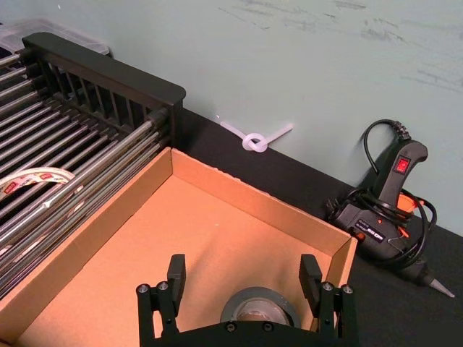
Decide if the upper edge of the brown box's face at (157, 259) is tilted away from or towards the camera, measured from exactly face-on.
Away from the camera.
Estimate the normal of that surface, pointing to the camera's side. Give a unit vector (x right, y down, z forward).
[0.09, -0.67, -0.74]
